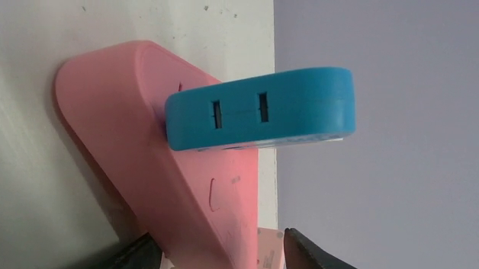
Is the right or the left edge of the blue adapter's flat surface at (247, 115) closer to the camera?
the right edge

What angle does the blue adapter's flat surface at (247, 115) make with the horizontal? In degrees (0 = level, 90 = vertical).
88 degrees

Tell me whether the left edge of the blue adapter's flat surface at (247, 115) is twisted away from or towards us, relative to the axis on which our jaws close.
away from us

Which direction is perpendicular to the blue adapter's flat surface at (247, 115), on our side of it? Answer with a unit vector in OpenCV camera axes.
[-0.26, 0.06, -0.96]

